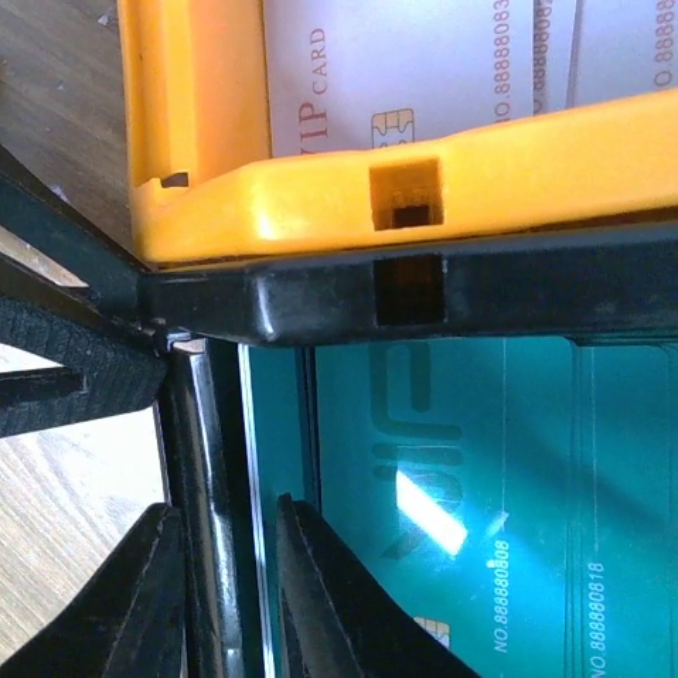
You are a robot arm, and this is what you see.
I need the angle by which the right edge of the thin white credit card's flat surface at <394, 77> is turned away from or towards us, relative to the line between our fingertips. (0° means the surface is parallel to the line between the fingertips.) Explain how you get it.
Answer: Normal (right, down, forward): [-0.23, 0.14, -0.96]
Line between the fingertips: [0.98, -0.01, 0.19]
Result: 24 deg towards us
